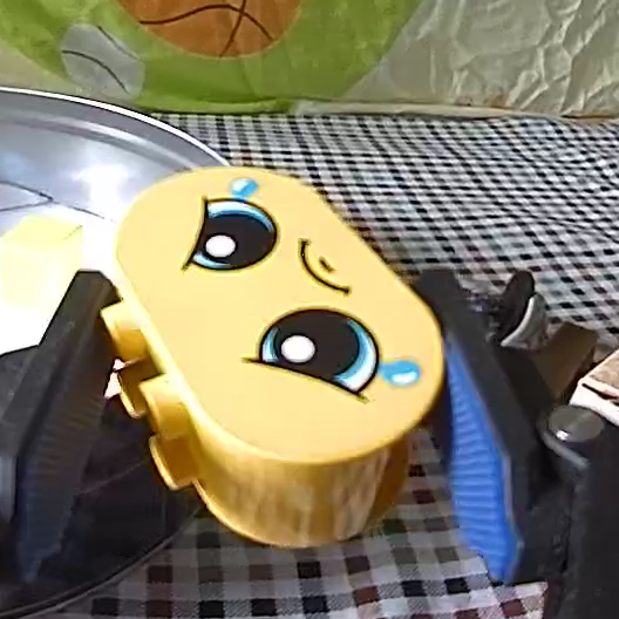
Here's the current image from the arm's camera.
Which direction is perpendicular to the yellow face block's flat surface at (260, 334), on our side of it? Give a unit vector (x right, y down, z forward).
(0.06, -0.63, -0.77)
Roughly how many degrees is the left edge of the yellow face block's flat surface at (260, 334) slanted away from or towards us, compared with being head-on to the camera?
1 degree towards.
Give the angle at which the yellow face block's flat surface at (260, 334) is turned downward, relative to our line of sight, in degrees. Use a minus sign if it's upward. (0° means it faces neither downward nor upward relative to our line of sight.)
-37
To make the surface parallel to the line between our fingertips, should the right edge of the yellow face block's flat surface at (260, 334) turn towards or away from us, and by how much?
0 degrees.
